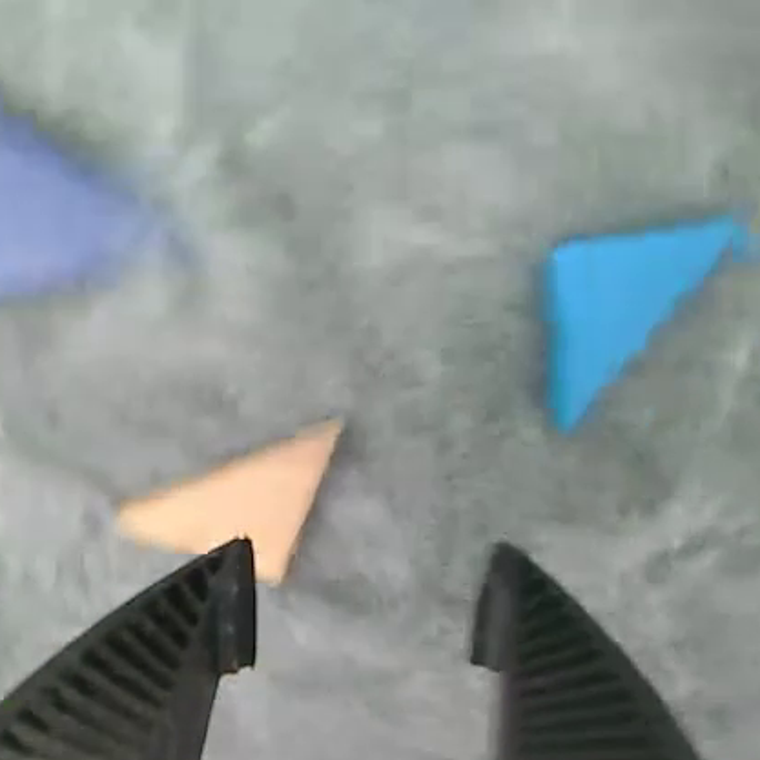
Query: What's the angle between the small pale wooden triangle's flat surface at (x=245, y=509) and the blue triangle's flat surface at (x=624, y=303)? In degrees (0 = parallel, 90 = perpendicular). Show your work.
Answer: Normal (right, down, forward): [0.10, 0.12, -0.99]
Other normal: [0.17, 0.18, -0.97]
Result: 5°
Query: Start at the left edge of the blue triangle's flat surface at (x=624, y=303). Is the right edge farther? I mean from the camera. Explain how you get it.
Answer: Normal (right, down, forward): [0.17, 0.18, -0.97]
Result: yes
